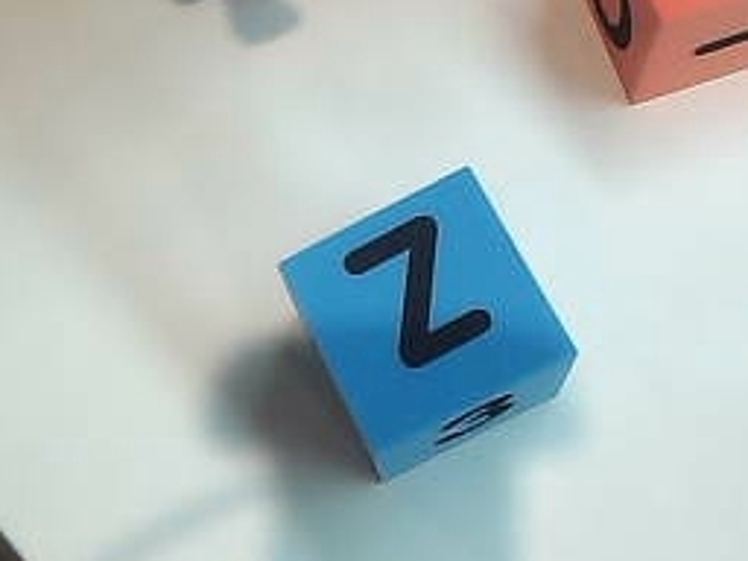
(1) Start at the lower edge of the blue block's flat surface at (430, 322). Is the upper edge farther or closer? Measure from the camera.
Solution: farther
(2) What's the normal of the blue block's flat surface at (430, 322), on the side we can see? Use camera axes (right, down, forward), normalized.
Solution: (-0.03, -0.25, -0.97)
